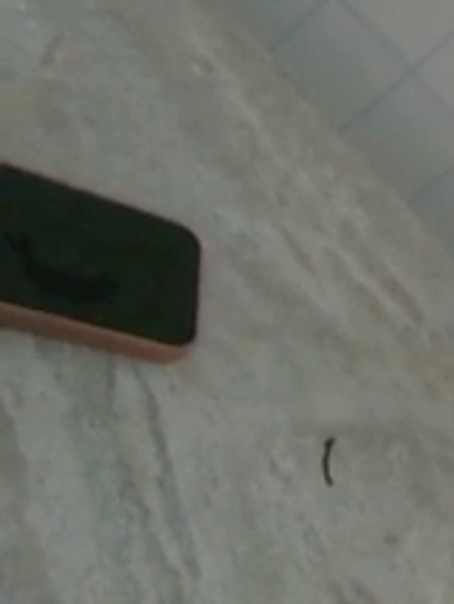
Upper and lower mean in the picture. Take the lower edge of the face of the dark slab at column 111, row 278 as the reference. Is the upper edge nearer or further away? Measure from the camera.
Further away
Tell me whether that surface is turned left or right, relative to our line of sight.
Right
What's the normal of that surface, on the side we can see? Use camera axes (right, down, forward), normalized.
(0.54, -0.52, -0.66)
